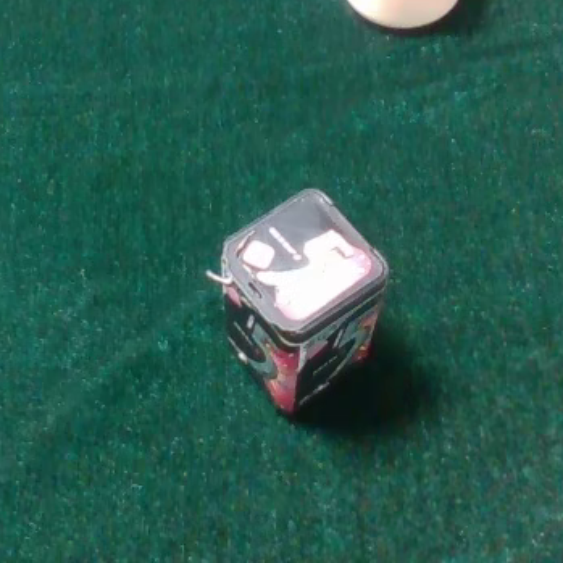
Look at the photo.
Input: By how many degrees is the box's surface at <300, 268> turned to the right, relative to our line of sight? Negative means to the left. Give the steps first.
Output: Normal (right, down, forward): x=0.03, y=-0.43, z=-0.90
Result: 3
